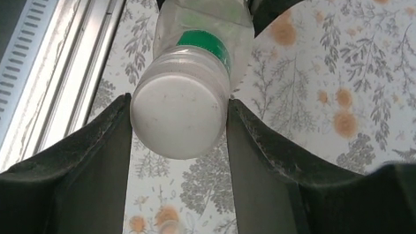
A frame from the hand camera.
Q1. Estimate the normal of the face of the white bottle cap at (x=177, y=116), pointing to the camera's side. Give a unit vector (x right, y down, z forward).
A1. [-0.02, 0.48, -0.88]

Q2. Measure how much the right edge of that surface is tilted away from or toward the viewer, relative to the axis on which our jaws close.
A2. Toward by 4 deg

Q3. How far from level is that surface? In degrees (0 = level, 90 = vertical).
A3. 39 deg

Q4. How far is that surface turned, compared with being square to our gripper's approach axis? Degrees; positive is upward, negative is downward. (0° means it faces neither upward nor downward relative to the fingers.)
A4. 30

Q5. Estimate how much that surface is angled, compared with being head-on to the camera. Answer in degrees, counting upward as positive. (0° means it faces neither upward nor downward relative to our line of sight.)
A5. -29

